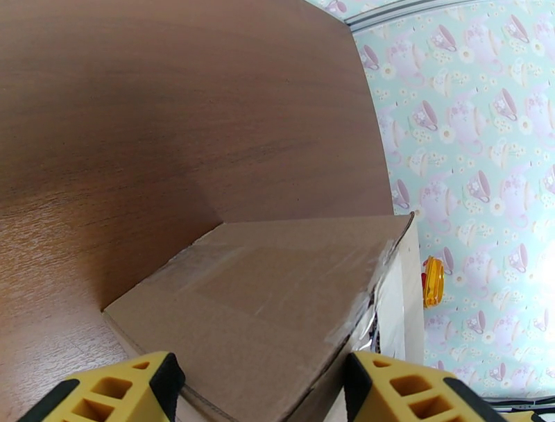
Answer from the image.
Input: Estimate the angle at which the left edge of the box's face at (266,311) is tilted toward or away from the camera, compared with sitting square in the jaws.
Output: Away from the camera by 22 degrees.
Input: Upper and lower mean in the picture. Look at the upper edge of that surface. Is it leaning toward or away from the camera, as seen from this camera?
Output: Away from the camera.
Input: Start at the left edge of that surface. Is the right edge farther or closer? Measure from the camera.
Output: Closer.
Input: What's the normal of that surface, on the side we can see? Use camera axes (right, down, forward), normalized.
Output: (-0.35, -0.88, -0.31)
